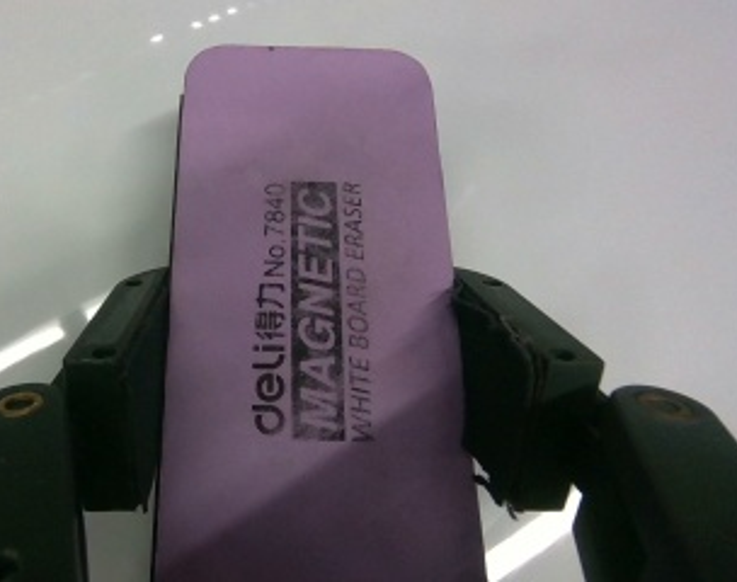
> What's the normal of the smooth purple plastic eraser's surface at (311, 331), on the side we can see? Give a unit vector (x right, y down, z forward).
(0.23, -0.29, -0.93)
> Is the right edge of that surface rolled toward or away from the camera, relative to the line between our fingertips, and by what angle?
2 degrees away
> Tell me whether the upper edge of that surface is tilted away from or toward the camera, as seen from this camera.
Away
